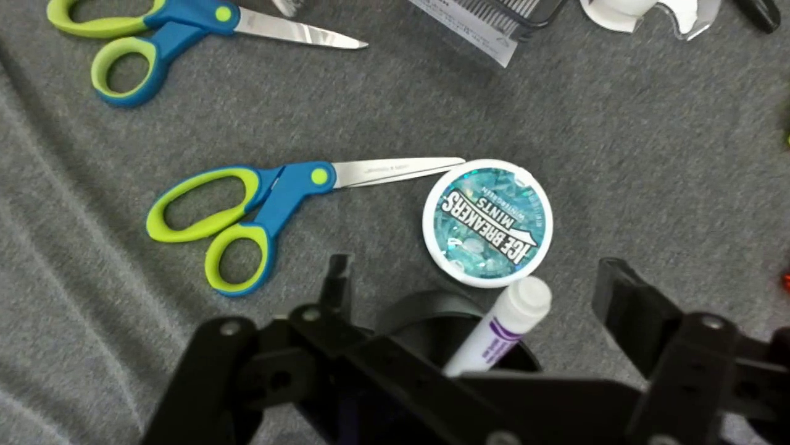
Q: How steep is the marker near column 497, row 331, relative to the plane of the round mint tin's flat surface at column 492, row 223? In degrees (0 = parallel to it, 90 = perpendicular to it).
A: 45°
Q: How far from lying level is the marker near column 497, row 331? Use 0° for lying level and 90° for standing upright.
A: 46°
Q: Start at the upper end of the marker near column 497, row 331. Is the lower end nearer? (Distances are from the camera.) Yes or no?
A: No
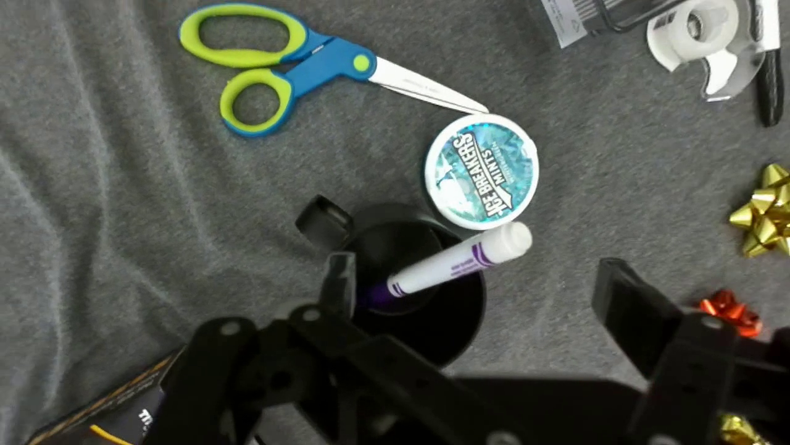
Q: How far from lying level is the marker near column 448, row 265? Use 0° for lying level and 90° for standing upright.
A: 49°
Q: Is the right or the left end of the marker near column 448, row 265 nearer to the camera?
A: Right
